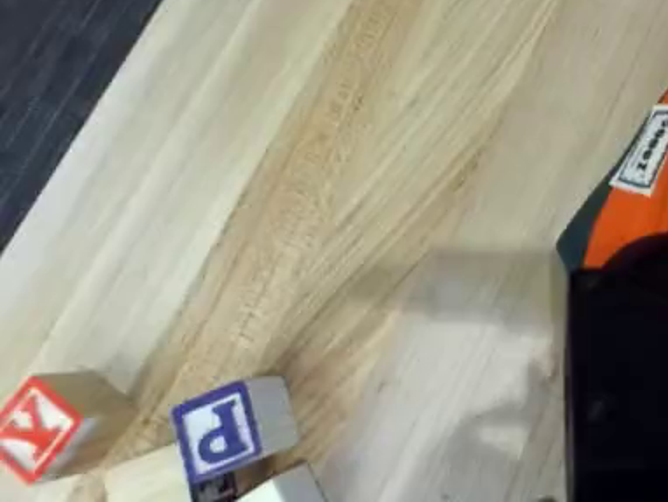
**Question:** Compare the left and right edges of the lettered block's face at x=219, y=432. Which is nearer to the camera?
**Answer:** the right edge

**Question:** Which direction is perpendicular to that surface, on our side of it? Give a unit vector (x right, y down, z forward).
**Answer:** [-0.35, -0.14, -0.93]

